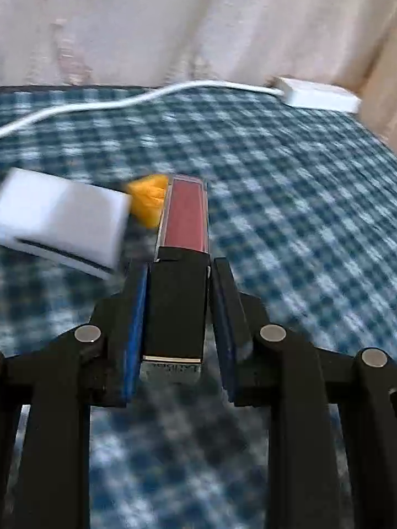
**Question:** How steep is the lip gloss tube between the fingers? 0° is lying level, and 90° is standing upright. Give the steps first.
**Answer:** Ends: upper (188,176); lower (170,381)
Axis, lower to upper (right, down, forward): x=0.04, y=-0.82, z=0.57
Up: x=0.27, y=-0.56, z=-0.78
Result: 2 degrees

